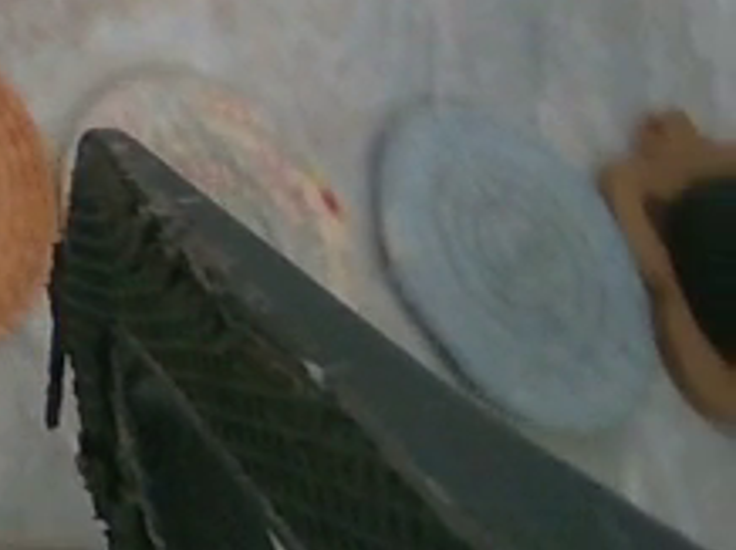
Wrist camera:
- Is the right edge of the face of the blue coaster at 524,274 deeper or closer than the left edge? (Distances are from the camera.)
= Deeper
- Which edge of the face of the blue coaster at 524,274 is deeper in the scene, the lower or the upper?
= The upper edge
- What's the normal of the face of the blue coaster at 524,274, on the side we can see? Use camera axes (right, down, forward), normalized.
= (0.64, -0.28, -0.71)
